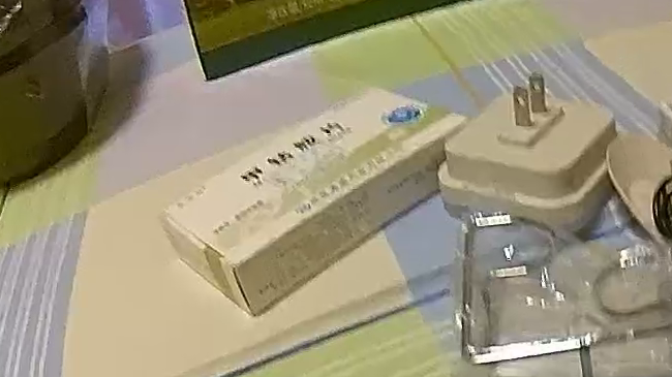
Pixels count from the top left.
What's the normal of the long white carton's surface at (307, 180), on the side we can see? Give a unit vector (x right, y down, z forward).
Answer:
(-0.24, -0.82, -0.51)
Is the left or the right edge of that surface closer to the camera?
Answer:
Right
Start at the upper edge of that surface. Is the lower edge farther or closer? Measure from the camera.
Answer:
Closer
